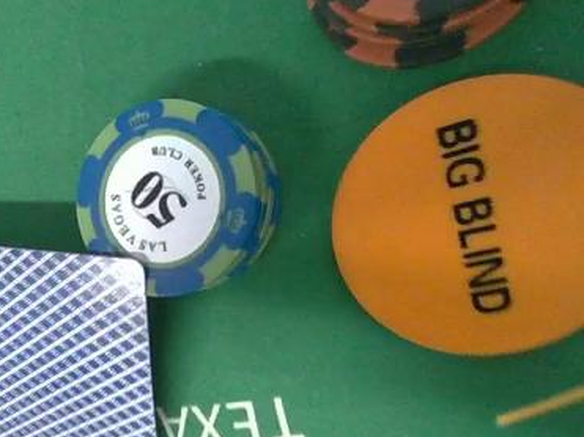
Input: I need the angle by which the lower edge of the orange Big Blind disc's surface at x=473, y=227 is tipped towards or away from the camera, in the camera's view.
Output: 0°
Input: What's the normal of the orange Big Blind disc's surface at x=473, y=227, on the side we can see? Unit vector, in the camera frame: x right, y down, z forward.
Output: [-0.24, -0.01, -0.97]
